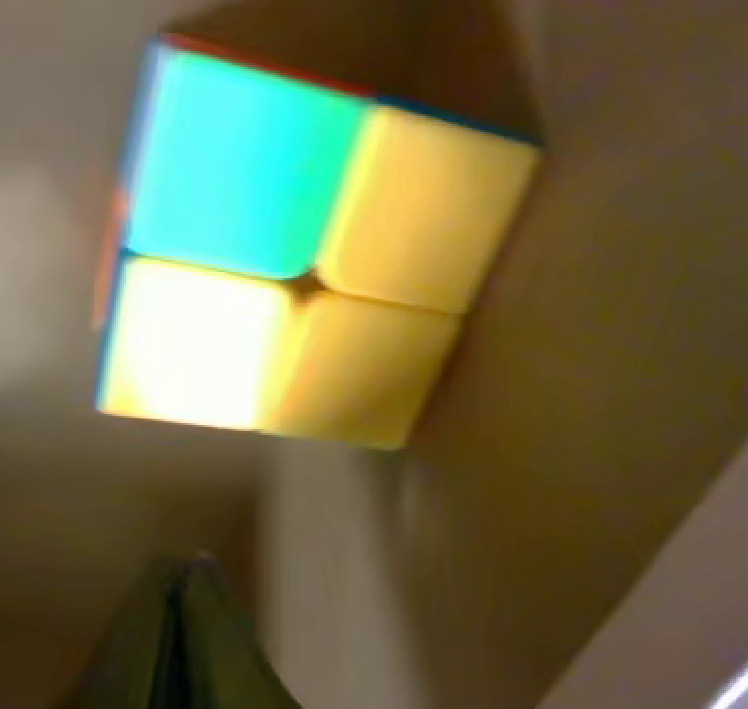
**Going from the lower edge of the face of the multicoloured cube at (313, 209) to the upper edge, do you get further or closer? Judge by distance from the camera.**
closer

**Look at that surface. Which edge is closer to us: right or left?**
left

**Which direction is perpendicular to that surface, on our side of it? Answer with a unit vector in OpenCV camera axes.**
[0.39, 0.55, -0.74]

